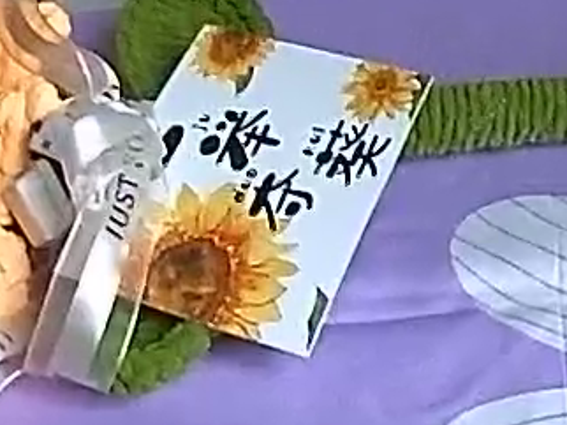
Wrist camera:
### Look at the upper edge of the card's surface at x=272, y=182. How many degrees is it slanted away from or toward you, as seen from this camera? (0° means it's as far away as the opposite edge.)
37° away

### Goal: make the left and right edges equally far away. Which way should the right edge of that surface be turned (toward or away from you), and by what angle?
turn it 10° away from me

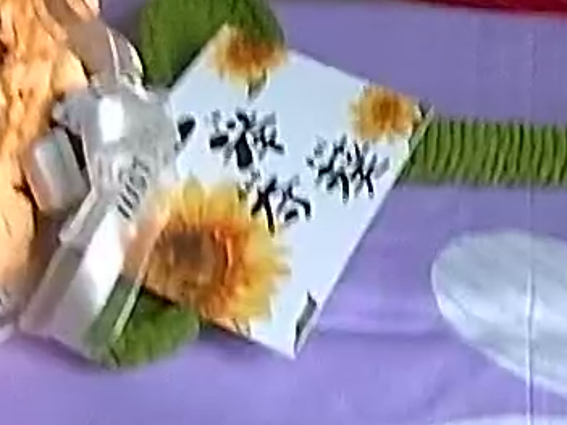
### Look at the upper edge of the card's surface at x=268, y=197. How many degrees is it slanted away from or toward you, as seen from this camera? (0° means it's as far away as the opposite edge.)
36° away

